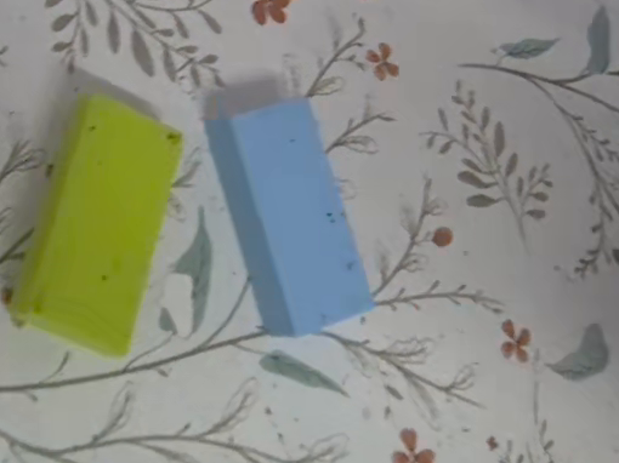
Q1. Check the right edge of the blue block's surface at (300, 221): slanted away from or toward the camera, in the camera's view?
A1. away

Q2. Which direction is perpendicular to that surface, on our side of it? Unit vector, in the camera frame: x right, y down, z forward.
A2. [0.58, -0.11, -0.81]

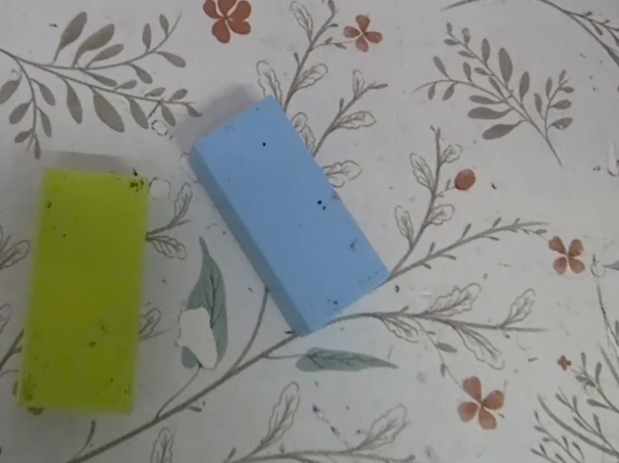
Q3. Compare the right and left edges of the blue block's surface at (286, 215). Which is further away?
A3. right

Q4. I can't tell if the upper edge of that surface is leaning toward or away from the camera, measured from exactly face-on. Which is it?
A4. away

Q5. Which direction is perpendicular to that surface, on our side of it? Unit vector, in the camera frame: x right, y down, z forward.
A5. [0.26, -0.23, -0.94]

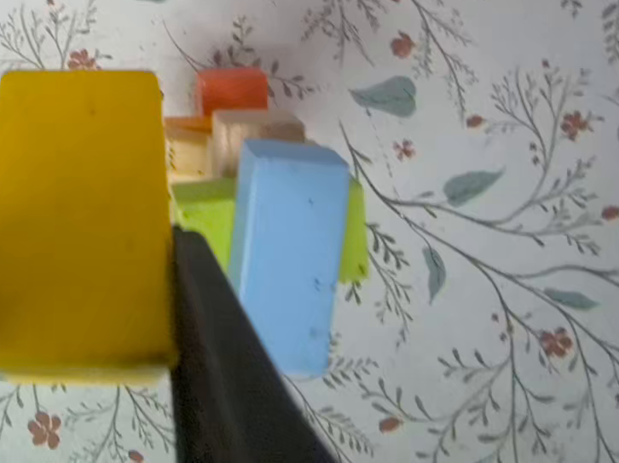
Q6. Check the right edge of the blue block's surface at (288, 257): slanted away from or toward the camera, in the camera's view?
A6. away

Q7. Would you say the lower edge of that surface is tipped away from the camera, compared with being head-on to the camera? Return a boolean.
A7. true

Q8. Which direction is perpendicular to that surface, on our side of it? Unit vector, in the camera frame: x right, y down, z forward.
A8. [0.35, 0.44, -0.83]

